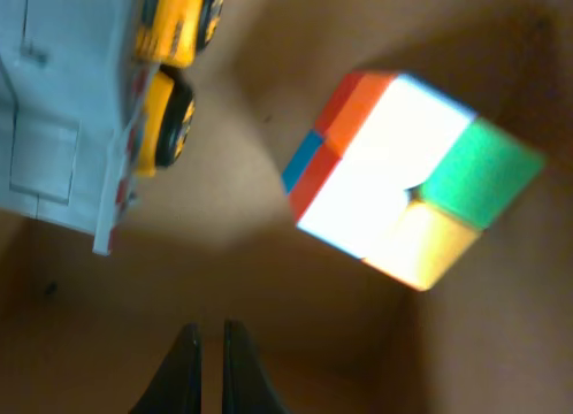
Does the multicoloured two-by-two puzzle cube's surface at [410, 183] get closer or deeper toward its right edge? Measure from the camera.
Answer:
deeper
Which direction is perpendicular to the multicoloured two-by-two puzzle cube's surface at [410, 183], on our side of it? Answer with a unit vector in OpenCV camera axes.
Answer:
[0.09, 0.35, -0.93]
